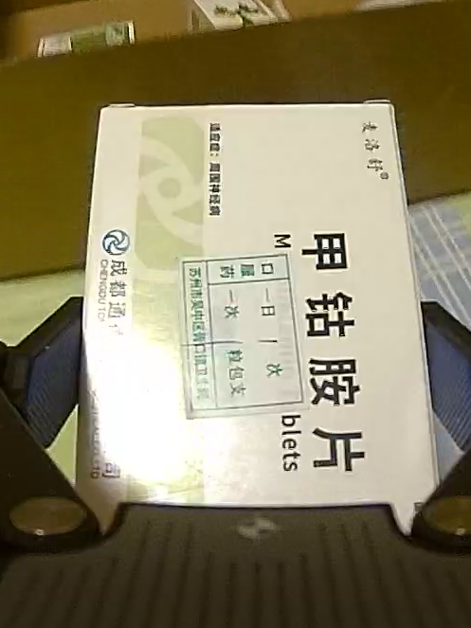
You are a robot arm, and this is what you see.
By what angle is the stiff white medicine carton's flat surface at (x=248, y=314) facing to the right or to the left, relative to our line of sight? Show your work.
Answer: Normal (right, down, forward): x=-0.02, y=-0.29, z=-0.96
Result: 0 degrees
